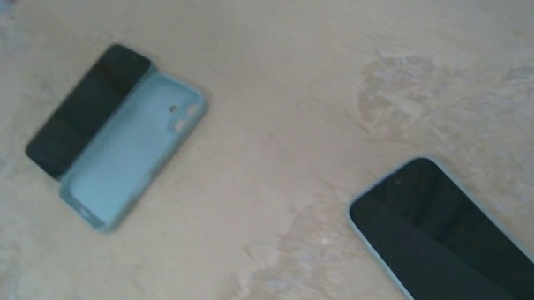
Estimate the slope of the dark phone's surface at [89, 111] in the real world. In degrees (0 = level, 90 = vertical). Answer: 1 degree
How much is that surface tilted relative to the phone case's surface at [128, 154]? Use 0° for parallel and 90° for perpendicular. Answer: 2 degrees
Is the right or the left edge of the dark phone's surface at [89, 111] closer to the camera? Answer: the right edge
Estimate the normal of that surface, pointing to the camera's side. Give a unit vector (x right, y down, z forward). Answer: (-0.27, -0.46, -0.84)
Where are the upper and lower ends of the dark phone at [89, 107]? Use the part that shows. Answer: [138, 50] and [38, 168]
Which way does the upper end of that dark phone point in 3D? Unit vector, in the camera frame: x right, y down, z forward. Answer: (0.59, -0.77, 0.23)
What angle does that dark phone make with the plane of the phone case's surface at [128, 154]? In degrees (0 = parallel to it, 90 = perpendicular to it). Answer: 1 degree
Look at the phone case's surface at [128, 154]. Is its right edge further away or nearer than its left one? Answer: nearer
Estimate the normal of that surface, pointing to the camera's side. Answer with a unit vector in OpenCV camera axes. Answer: (-0.25, -0.47, -0.85)
